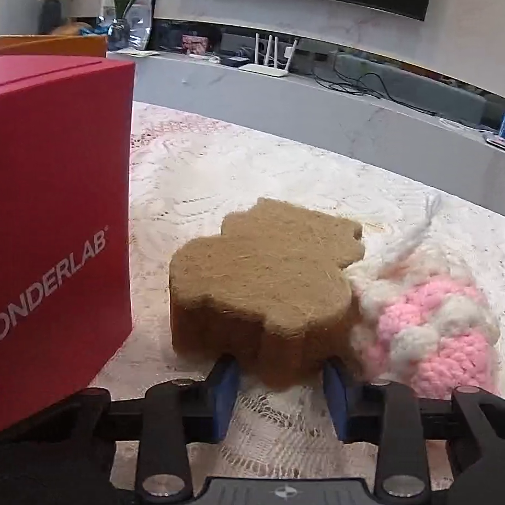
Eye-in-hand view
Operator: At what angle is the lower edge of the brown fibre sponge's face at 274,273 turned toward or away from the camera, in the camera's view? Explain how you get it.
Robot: Normal (right, down, forward): (0.08, -0.82, -0.57)
Result: toward the camera by 53°
